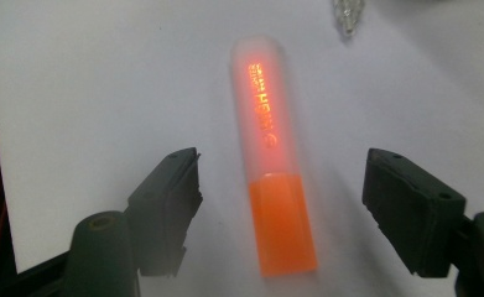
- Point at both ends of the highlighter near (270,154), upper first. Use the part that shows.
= (251,37) and (289,273)
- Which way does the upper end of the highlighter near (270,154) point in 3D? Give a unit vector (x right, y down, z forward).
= x=-0.12, y=-0.93, z=0.34
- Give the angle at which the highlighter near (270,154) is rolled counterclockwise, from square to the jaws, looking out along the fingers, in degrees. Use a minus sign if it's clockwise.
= 10
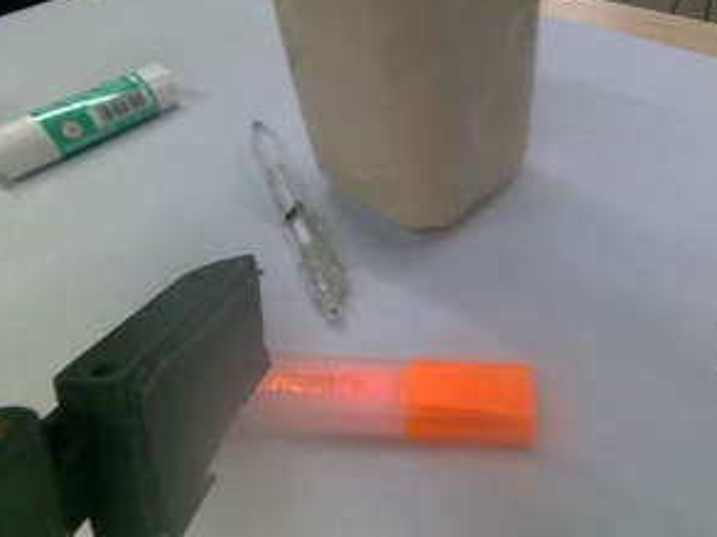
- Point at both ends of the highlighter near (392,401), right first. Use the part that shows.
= (534,408) and (244,392)
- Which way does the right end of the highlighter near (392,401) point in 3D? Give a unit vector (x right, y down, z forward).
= x=0.96, y=0.03, z=-0.27
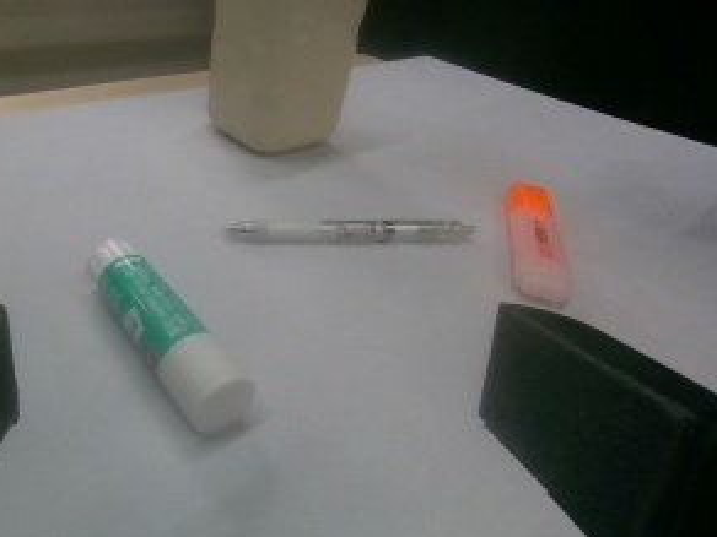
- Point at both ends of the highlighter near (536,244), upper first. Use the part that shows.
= (523,182) and (548,306)
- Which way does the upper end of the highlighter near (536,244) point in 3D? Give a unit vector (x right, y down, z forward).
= x=0.13, y=-0.56, z=0.82
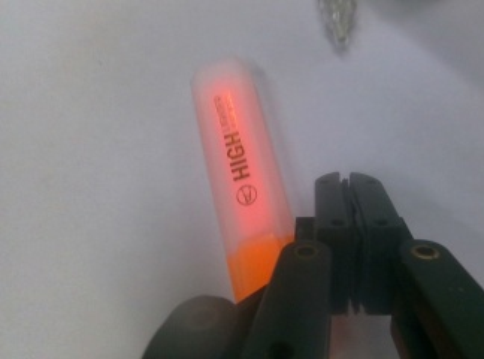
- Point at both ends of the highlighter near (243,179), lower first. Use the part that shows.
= (263,295) and (223,61)
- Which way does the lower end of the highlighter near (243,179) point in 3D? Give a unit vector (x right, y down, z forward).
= x=0.15, y=0.90, z=-0.41
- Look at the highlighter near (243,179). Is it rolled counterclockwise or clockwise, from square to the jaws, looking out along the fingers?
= Counterclockwise.
